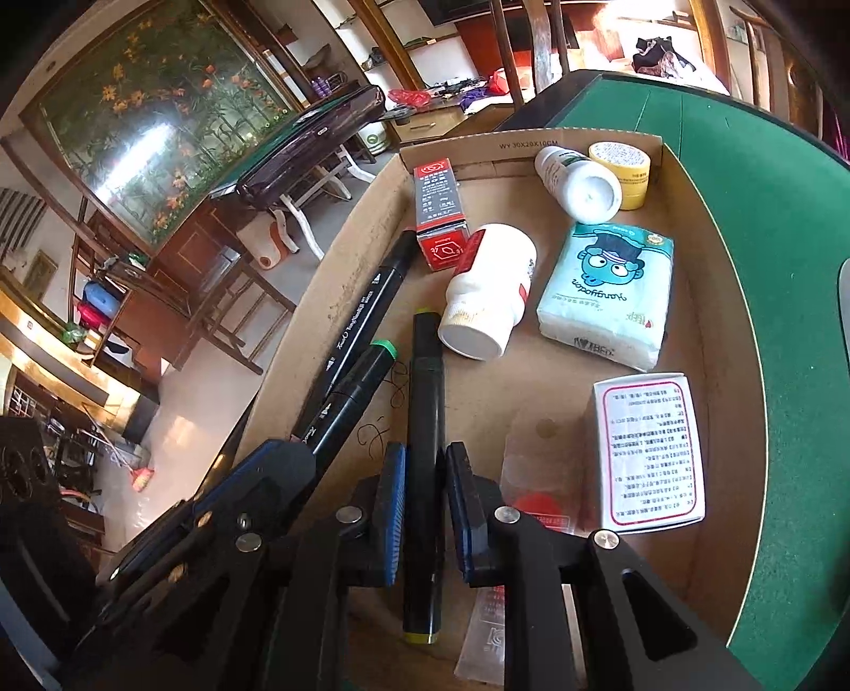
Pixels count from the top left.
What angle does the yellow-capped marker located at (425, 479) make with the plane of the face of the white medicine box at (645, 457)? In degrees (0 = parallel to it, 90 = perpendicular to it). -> 4 deg.
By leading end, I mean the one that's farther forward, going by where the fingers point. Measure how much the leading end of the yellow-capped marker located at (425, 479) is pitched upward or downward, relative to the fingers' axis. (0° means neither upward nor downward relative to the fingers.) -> 44 deg up.
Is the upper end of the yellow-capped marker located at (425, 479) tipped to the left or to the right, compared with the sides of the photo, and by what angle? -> 1 deg right.
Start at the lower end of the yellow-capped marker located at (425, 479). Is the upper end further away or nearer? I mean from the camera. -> Further away.
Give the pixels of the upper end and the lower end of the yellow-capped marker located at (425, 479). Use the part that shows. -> (428, 312) and (420, 643)
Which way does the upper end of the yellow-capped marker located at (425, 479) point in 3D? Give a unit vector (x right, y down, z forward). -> (0.02, -0.82, 0.57)
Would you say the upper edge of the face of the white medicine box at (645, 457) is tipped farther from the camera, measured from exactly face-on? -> Yep.
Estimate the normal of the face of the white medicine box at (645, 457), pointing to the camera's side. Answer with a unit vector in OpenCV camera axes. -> (-0.33, -0.48, -0.81)
